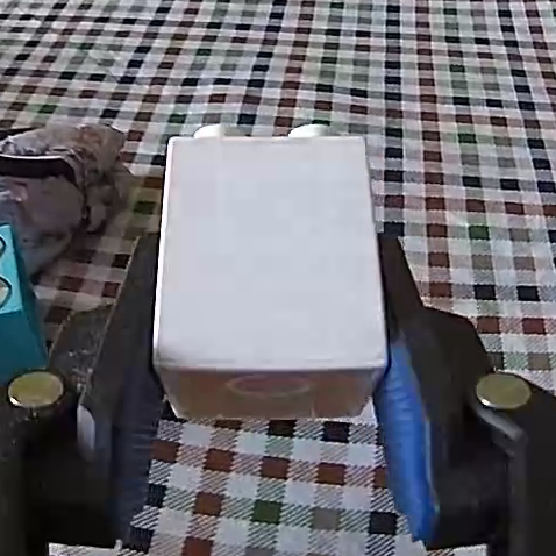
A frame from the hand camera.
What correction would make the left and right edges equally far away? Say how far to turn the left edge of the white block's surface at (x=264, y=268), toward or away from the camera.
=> turn it 1 degree away from the camera
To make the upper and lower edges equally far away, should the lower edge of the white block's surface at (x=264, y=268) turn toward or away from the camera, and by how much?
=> turn it 23 degrees away from the camera
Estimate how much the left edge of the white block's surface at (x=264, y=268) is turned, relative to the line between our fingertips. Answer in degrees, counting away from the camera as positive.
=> 0
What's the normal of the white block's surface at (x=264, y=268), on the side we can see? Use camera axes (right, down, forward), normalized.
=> x=0.03, y=-0.38, z=-0.92
